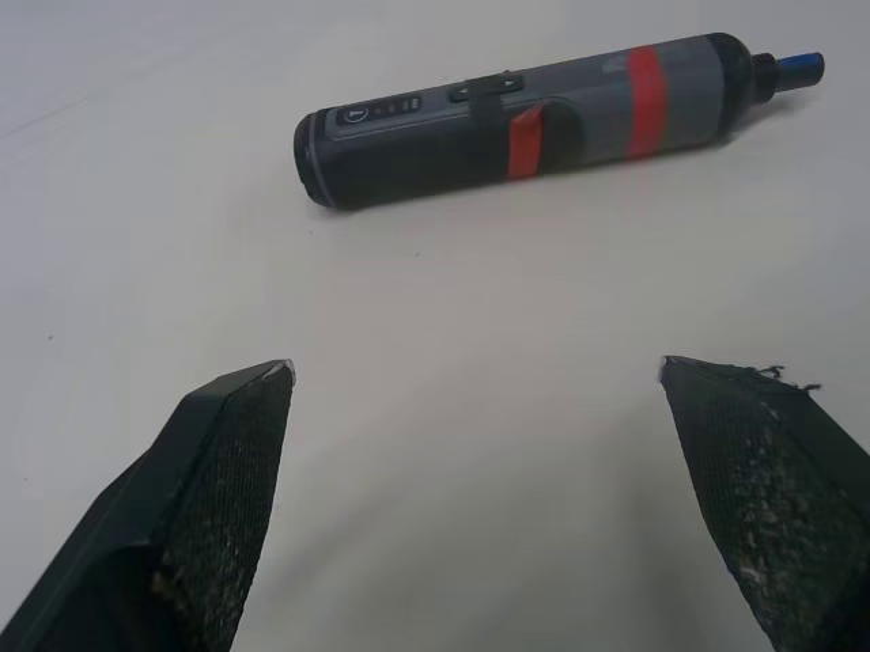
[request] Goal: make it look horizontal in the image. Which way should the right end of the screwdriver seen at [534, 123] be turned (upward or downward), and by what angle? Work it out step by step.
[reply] Ends: right [824, 65]; left [299, 172]
Result: Turn it 12 deg downward.
